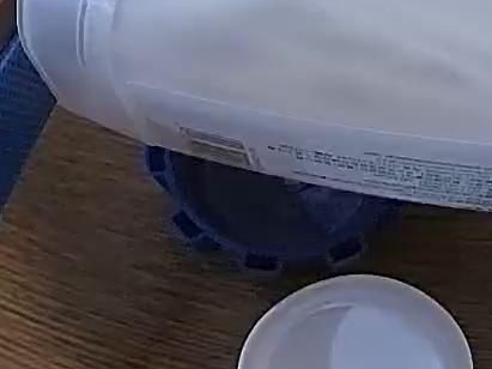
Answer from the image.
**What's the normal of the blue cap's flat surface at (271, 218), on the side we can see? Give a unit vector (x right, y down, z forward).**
[-0.08, -0.38, -0.92]

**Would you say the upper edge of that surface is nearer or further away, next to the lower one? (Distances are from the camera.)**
Further away

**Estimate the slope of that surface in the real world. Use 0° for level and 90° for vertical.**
6°

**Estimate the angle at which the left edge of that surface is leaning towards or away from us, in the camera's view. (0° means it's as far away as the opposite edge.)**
Away from us by 3°

